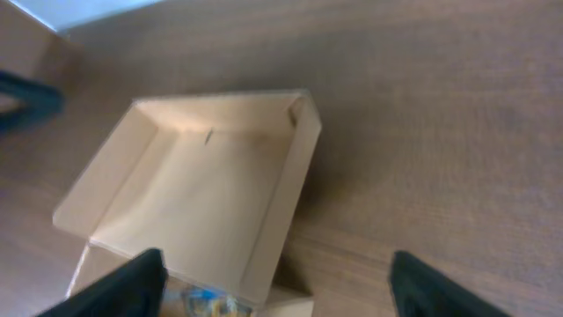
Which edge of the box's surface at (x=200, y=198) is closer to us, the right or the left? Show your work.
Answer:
Normal (right, down, forward): [-0.38, -0.53, -0.76]
Result: The right edge
